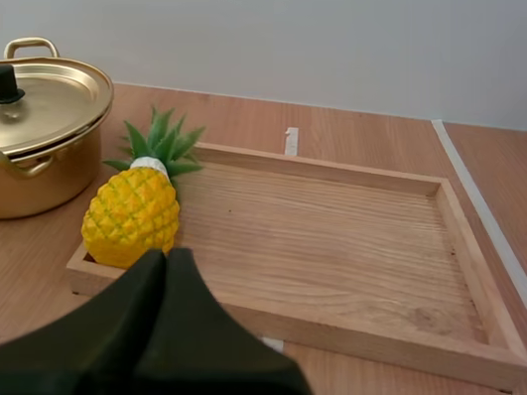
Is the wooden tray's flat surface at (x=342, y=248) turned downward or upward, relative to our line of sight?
Upward.

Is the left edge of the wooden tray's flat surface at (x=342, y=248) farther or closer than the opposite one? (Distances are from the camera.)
Closer.

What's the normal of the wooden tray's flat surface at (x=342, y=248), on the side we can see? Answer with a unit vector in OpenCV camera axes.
(0.10, -0.74, -0.66)

